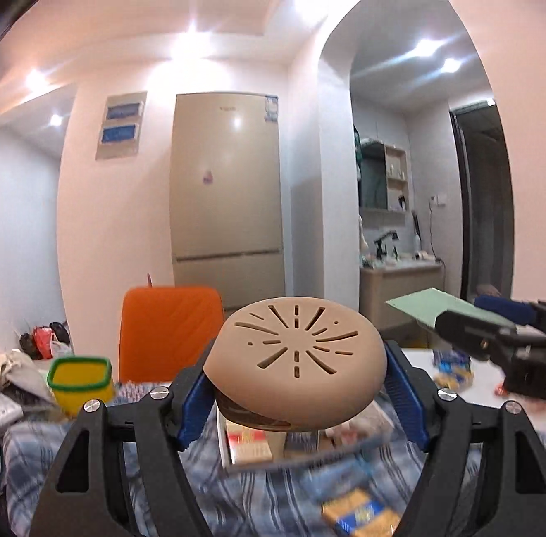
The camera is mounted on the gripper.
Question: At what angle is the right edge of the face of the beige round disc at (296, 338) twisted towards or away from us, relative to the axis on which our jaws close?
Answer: Towards by 1 deg.

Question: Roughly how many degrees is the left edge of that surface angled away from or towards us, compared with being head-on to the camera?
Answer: Away by 1 deg.

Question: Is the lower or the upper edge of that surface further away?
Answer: Upper.

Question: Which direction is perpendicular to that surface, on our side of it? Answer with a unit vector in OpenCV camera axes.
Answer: (-0.04, -0.92, -0.40)

